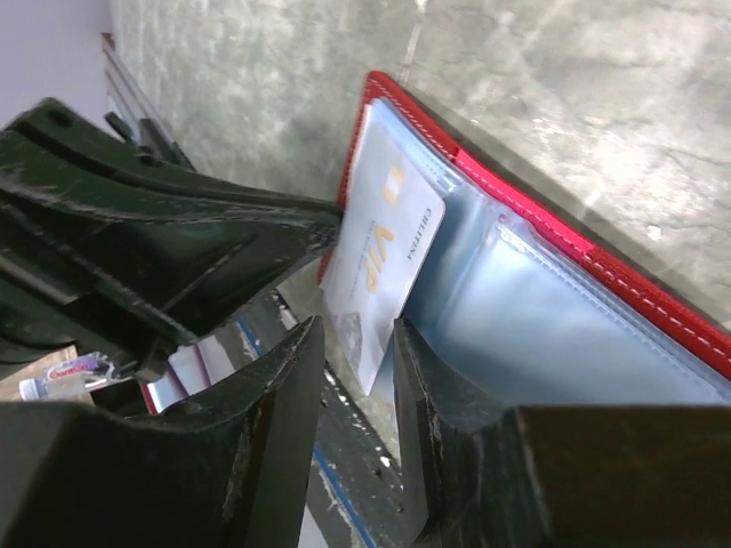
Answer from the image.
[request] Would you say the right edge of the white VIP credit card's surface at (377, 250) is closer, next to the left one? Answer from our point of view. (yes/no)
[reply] yes
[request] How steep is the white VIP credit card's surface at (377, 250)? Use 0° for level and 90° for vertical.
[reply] 11 deg
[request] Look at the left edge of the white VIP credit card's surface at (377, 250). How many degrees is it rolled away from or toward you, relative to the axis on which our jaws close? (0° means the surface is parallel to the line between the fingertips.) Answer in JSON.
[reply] {"direction": "away", "degrees": 62}
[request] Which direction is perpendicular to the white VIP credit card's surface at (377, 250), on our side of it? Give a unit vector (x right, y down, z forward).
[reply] (-0.90, 0.09, -0.43)
